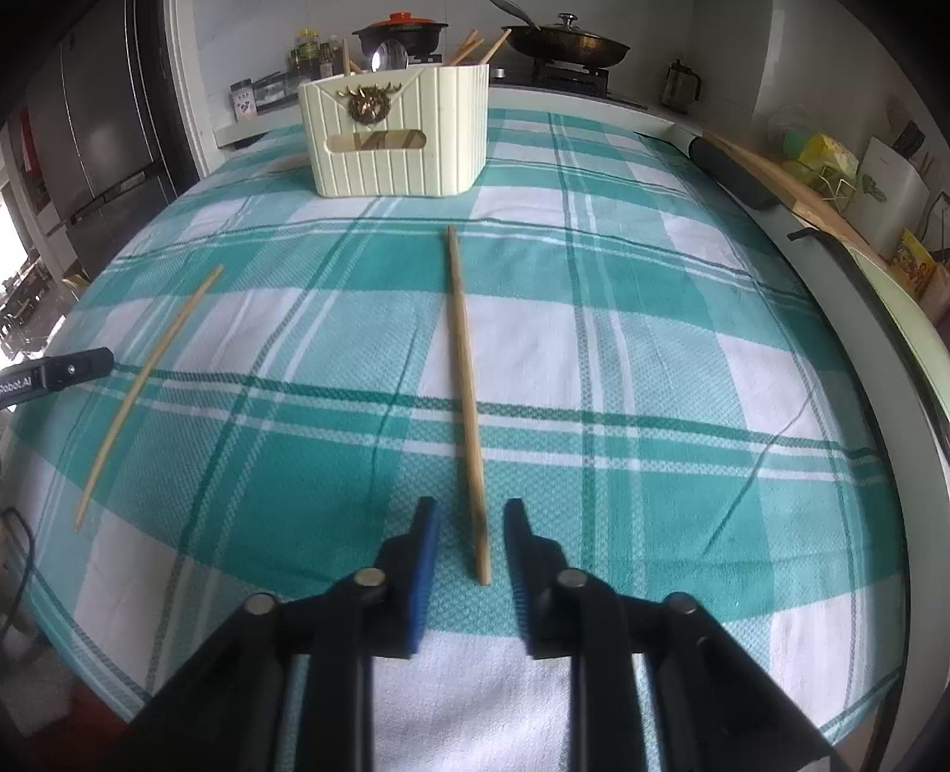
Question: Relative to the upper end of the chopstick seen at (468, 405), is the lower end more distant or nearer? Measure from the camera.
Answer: nearer

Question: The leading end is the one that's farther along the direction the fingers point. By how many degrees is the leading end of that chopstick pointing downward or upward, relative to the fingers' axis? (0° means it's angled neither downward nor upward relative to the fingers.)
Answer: 42 degrees up

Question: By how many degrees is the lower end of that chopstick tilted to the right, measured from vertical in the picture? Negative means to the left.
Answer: 5

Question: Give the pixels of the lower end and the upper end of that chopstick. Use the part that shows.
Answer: (485, 585) and (451, 225)

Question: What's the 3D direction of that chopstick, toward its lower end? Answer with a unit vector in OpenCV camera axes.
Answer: x=0.09, y=0.80, z=-0.59

